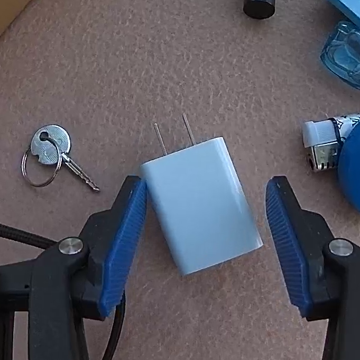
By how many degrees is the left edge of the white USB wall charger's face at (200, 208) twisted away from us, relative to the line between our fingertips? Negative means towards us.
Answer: -1
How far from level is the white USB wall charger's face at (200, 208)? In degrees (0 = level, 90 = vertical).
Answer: 2 deg
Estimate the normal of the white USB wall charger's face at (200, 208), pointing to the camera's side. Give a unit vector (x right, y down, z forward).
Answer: x=-0.05, y=-0.07, z=-1.00
